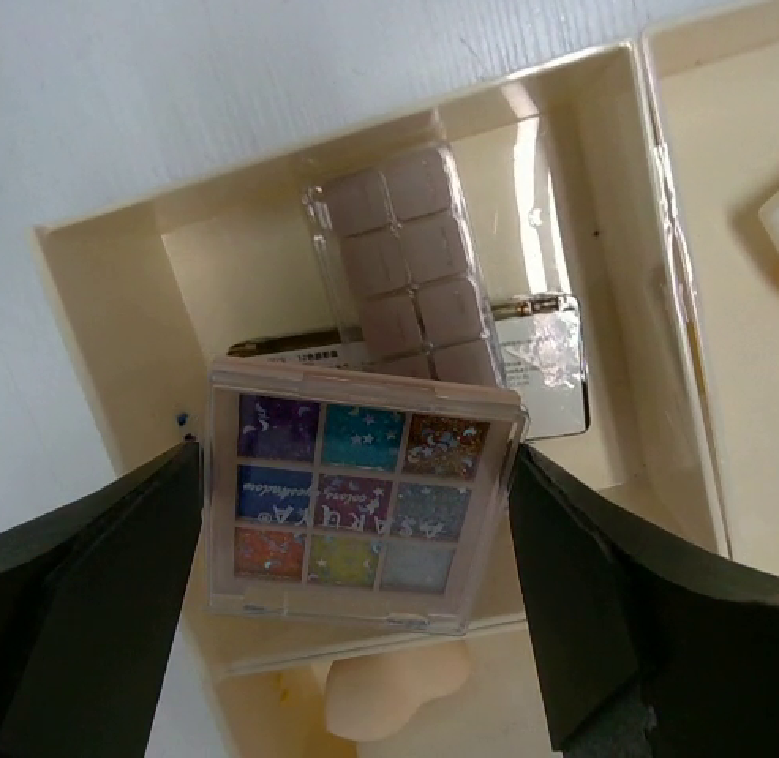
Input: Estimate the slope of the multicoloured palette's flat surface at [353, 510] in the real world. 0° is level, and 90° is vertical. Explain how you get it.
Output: Normal (right, down, forward): [0.00, 0.40, -0.92]
Up: [-0.10, 0.23, -0.97]
Result: 12 deg.
